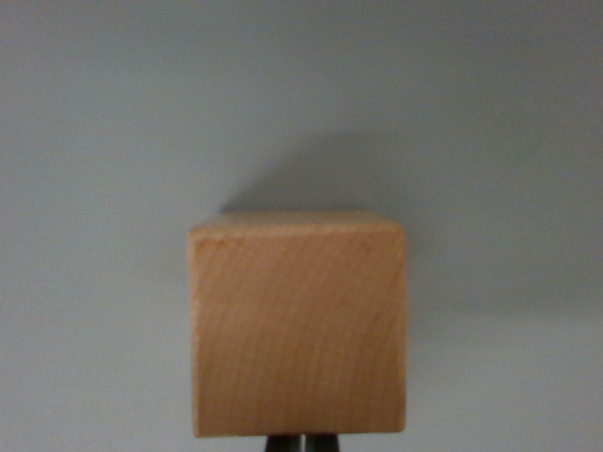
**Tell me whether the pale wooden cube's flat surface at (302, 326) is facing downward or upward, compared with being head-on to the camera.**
Downward.

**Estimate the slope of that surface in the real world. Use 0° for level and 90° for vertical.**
2 degrees.

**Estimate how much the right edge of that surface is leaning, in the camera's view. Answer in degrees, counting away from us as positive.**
1

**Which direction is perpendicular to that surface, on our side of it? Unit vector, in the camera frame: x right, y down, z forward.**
x=0.01, y=0.12, z=-0.99

